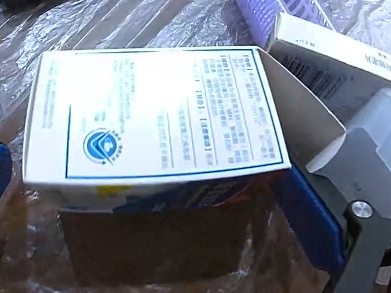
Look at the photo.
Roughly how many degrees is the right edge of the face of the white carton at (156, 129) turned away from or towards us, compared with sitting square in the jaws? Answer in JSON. {"direction": "none", "degrees": 0}
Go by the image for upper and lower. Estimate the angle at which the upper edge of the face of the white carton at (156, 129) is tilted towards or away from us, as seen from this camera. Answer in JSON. {"direction": "away", "degrees": 23}
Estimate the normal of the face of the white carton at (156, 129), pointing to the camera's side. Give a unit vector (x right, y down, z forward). (0.19, -0.34, -0.92)
